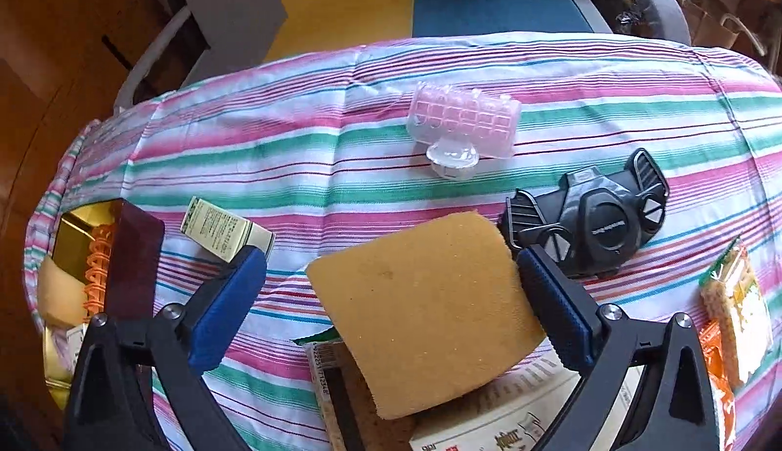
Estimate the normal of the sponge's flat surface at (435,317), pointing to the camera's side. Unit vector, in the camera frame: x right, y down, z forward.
x=-0.08, y=-0.47, z=-0.88
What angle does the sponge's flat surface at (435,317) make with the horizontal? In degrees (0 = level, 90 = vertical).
14 deg.
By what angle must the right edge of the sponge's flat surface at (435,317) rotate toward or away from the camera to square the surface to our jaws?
Turn it away from the camera by 5 deg.
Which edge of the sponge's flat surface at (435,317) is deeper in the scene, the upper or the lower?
The upper edge.
